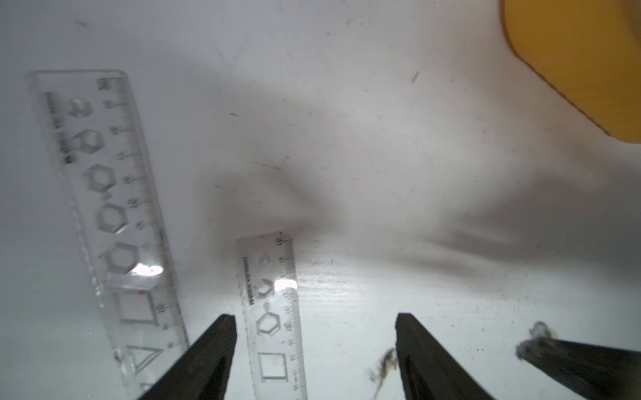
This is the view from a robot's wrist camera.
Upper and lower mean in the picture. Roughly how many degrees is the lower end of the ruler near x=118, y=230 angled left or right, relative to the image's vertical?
Right by 13°

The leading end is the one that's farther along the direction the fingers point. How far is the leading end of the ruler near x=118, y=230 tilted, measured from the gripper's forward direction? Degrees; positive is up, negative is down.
73

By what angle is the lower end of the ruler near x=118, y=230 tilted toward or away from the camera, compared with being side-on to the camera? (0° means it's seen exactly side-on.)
Away by 13°

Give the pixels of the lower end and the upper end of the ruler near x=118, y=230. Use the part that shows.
x=156, y=386 and x=79, y=65

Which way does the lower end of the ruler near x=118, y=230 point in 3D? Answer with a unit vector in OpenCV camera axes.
(0.09, 0.98, 0.19)

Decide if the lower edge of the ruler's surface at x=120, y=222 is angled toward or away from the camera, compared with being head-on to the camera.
Away

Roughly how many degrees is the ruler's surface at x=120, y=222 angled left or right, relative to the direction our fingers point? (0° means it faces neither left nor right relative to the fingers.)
Right by 19°

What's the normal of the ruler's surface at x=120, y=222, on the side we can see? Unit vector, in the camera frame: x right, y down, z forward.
(0.33, 0.15, -0.93)

